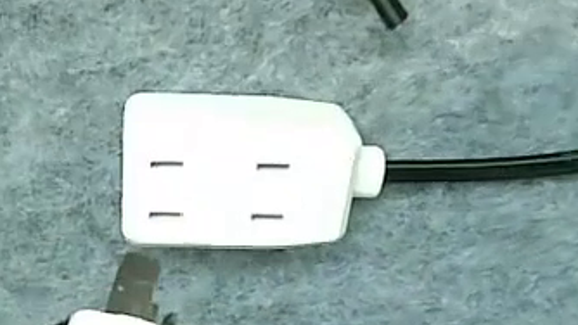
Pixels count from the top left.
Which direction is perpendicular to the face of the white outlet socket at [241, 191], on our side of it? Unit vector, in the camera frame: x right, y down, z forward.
(0.17, 0.34, -0.92)
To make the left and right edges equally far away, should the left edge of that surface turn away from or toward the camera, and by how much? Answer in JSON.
{"turn": "away", "degrees": 7}
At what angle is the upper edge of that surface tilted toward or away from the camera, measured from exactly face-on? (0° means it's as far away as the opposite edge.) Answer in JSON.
{"direction": "toward", "degrees": 22}
